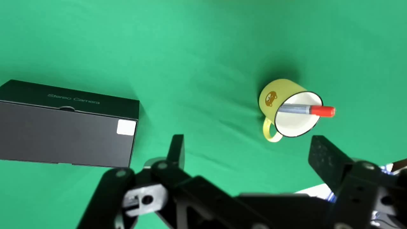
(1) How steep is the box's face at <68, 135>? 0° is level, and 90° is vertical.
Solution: 1 degree
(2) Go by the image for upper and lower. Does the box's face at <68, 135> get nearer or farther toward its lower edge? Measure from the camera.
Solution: farther
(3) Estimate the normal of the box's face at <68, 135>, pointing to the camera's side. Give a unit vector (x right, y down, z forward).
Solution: [0.21, 0.46, -0.87]
